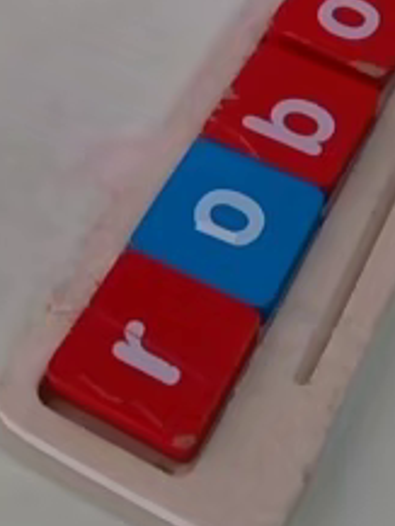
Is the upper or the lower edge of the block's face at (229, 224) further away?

The upper edge

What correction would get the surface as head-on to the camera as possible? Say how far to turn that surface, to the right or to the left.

Turn it to the left by 5 deg

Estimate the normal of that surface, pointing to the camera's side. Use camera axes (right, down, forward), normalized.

x=0.05, y=-0.48, z=-0.87

